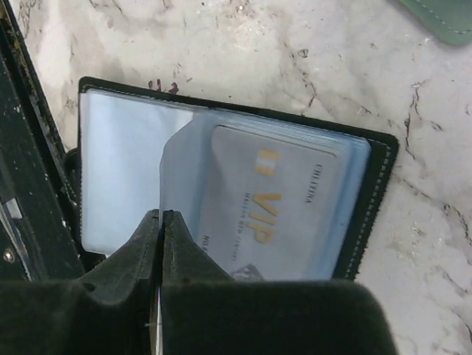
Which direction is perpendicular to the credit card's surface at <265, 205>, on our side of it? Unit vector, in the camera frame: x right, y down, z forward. (-0.23, 0.31, -0.92)
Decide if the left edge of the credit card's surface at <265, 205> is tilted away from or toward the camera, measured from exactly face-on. away
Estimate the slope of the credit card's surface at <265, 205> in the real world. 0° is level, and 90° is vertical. 8 degrees
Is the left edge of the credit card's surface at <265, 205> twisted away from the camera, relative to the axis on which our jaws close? yes
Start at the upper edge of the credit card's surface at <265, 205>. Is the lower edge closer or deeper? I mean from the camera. deeper
